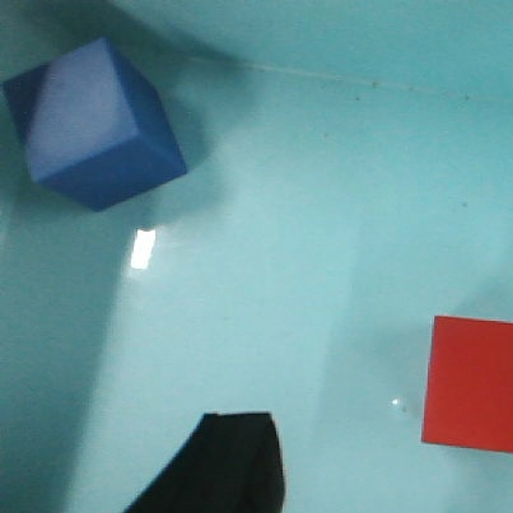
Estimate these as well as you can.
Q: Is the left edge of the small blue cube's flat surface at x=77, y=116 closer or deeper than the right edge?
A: deeper
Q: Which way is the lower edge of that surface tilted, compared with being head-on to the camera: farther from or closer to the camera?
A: closer
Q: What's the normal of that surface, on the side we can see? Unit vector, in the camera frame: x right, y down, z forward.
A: (-0.27, -0.22, -0.94)
